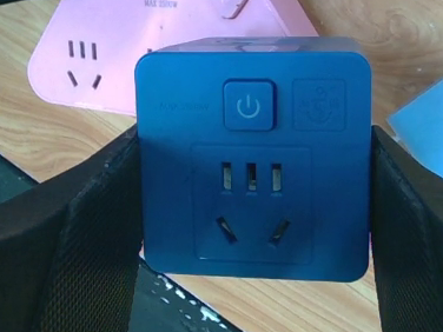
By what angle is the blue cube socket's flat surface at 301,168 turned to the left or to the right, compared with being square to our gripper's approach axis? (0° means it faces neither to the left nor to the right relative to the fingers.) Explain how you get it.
Normal (right, down, forward): (-0.21, 0.27, -0.94)
Fingers: (0.07, -0.86, 0.50)
Result: to the left by 7°
